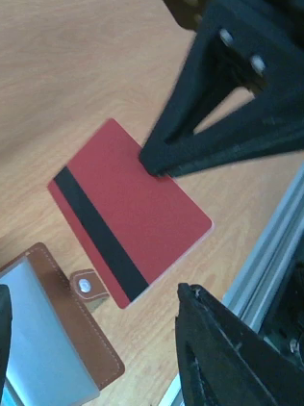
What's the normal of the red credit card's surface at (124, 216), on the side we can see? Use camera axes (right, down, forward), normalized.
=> (-0.46, -0.28, -0.84)
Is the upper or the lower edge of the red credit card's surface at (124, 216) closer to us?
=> the lower edge
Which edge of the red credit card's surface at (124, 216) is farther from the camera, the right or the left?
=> the left edge
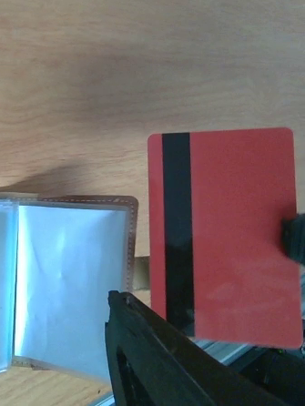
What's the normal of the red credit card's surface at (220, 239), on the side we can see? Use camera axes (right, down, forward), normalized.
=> (0.03, 0.01, -1.00)
